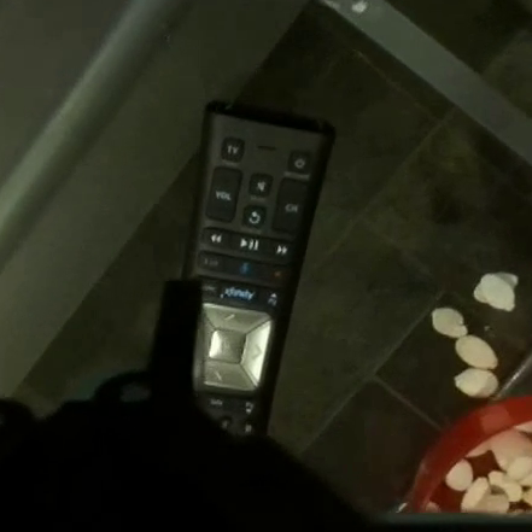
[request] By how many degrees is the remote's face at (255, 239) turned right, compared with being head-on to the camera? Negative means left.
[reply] 2
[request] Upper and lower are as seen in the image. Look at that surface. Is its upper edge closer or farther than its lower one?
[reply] closer
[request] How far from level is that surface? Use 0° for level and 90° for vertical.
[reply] 2°
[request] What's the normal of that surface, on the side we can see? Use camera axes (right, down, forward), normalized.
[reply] (0.05, 0.27, -0.96)
